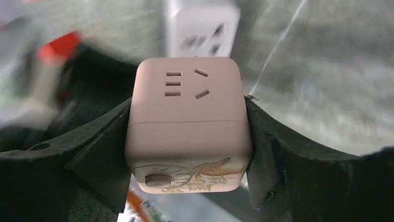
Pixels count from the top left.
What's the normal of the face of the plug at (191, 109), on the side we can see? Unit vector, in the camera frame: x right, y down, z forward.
x=-0.01, y=-0.50, z=-0.87
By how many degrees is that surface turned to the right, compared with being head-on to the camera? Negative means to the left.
-2
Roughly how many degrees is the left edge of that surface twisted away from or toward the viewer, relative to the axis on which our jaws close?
0°.
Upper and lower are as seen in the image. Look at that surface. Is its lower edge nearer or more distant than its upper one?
Nearer.
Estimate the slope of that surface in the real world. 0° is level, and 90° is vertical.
82°.
